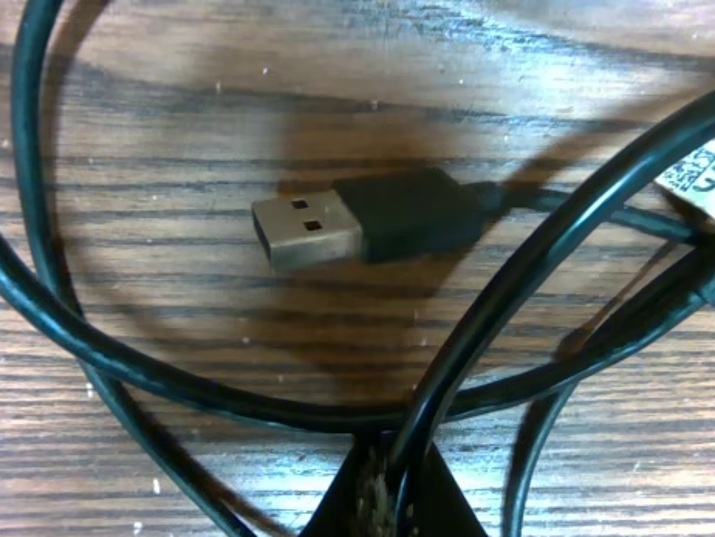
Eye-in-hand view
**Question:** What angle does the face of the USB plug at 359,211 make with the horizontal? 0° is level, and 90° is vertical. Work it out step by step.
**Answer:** Normal (right, down, forward): x=-0.12, y=-0.76, z=-0.64
Up: x=-0.04, y=0.25, z=-0.97
Result: 64°

